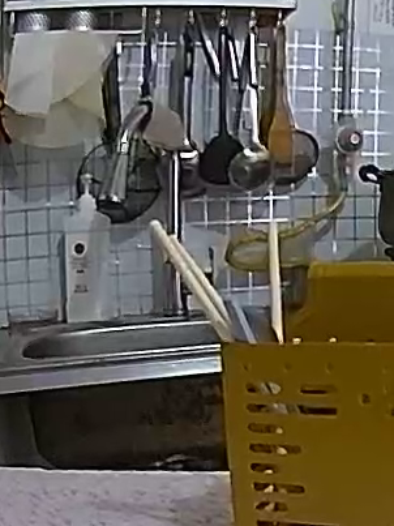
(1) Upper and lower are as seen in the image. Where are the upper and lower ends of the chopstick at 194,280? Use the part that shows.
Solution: 155,221 and 234,339
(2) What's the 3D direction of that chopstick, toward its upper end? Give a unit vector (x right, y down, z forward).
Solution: [-0.56, -0.83, -0.01]
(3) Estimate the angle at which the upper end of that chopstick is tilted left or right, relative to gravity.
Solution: 32° left
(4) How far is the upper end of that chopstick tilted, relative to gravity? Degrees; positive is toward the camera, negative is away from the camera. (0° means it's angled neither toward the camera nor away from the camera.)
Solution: -3
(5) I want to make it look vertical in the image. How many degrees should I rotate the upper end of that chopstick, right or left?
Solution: Turn it 34° right
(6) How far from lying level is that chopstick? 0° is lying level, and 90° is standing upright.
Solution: 58°
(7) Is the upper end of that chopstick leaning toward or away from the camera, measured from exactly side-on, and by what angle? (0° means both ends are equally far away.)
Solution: 1° toward the camera
